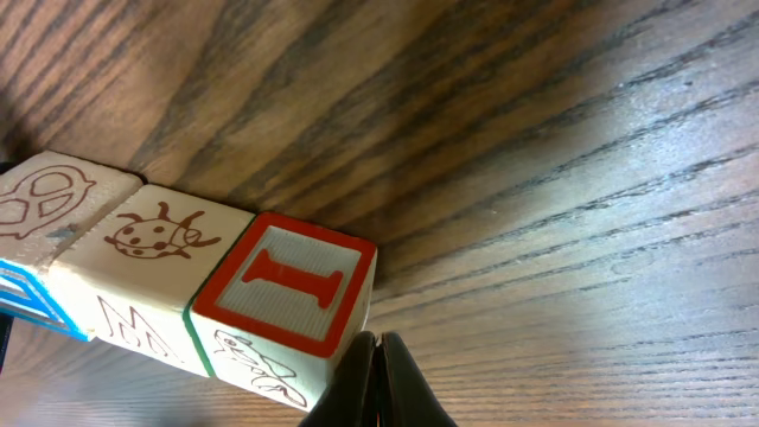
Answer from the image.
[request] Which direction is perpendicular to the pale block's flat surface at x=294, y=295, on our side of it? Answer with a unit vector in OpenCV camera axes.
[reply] [0.14, -0.67, -0.73]
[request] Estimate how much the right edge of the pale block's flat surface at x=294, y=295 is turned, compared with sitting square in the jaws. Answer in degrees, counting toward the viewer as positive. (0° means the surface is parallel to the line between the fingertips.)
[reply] -8
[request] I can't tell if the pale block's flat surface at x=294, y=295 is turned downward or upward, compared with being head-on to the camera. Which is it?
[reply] up
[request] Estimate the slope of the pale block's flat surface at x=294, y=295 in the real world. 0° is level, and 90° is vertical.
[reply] 86 degrees
